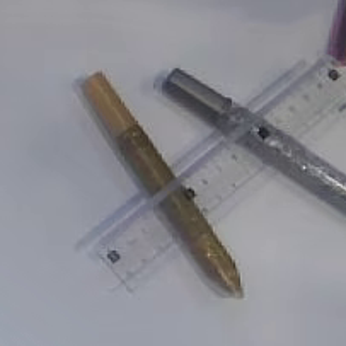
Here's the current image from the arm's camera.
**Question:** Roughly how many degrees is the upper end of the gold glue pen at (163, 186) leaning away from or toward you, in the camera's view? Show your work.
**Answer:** Ends: upper (88, 77); lower (239, 297)
Axis, lower to upper (right, down, forward): (-0.56, -0.83, 0.06)
Result: away from me by 3 deg

